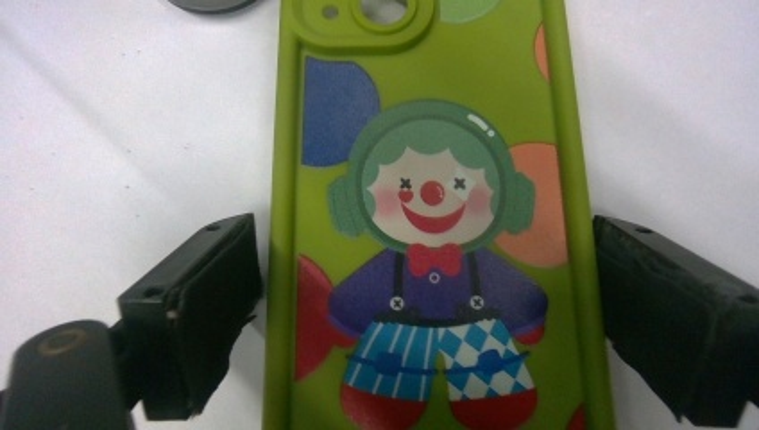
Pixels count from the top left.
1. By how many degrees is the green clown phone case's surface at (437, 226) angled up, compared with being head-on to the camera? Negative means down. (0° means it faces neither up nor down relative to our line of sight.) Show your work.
Normal (right, down, forward): [-0.02, -0.19, -0.98]
Result: 9
